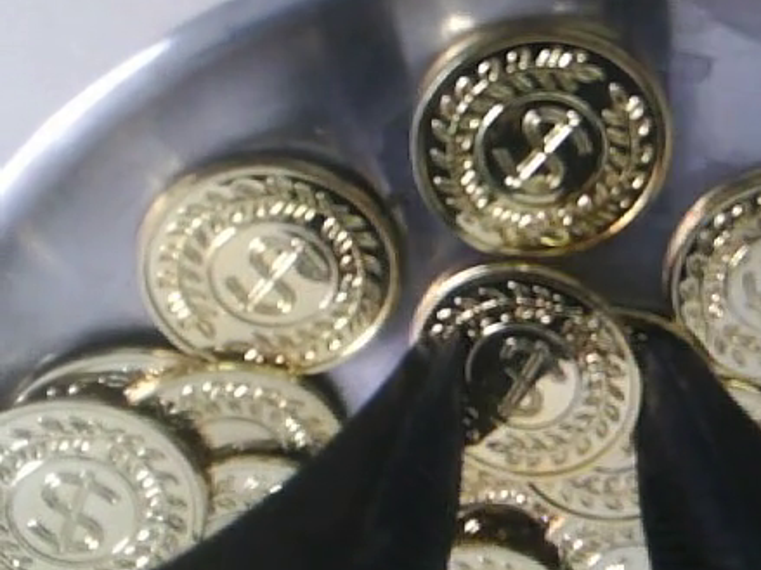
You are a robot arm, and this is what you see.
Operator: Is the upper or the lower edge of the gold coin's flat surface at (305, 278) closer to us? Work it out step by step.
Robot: Normal (right, down, forward): x=-0.06, y=0.48, z=-0.88
Result: Upper.
